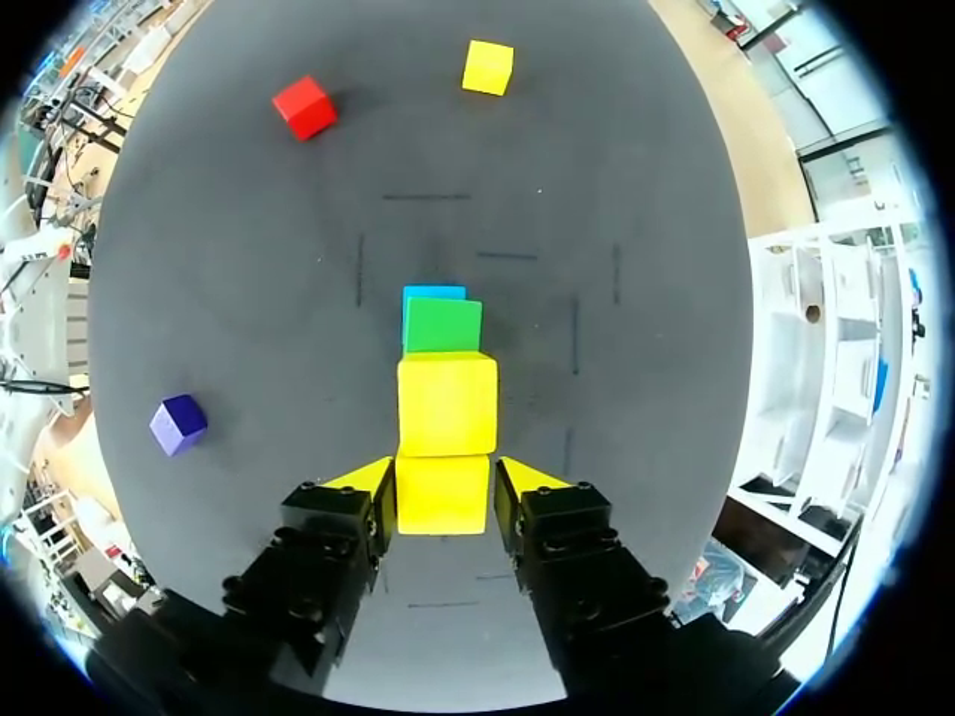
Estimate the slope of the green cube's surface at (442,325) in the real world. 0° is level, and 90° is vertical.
3 deg
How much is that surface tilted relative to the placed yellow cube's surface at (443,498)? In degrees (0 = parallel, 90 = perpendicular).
3 deg
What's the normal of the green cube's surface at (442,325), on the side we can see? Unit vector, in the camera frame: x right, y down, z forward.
(0.17, 0.11, -0.98)
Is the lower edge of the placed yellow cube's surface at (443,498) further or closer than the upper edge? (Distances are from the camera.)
further
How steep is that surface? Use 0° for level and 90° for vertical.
1 deg
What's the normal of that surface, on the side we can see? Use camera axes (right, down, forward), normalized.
(0.12, 0.08, -0.99)
